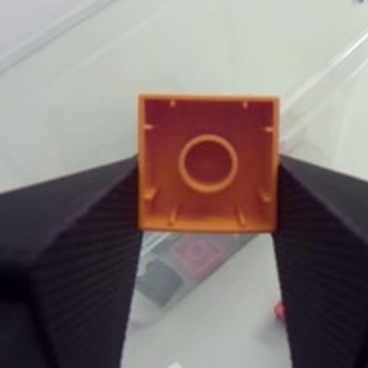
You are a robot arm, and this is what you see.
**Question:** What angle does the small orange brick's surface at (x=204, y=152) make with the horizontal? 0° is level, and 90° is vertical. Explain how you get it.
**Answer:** Normal (right, down, forward): [-0.05, 0.17, -0.98]
Up: [-0.24, -0.48, -0.84]
Result: 41 deg.

